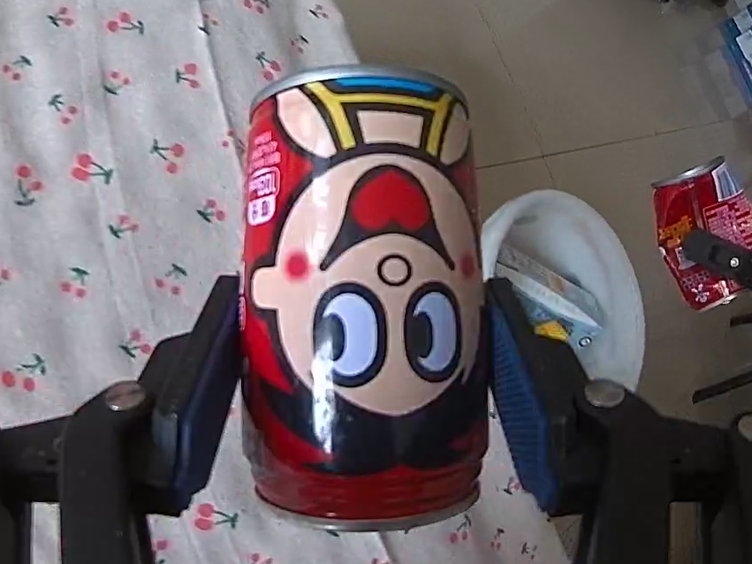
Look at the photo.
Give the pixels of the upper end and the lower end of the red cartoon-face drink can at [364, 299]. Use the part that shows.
[357, 66] and [370, 530]
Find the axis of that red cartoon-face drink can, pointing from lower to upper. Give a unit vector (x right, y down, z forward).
(-0.03, -1.00, 0.06)
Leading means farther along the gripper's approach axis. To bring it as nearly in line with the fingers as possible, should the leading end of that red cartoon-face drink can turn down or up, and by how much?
Turn it down by 58°
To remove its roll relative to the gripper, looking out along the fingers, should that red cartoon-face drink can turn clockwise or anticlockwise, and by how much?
Turn it clockwise by 2°
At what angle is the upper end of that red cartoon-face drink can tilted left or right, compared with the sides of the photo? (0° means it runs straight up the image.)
Left by 2°
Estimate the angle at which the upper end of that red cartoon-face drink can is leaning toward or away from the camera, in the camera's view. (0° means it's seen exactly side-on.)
Away from the camera by 2°
